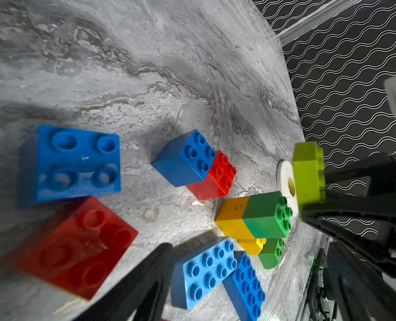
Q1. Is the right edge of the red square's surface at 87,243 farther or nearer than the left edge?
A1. farther

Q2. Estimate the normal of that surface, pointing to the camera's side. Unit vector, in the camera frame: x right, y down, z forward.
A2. x=0.68, y=-0.26, z=-0.68

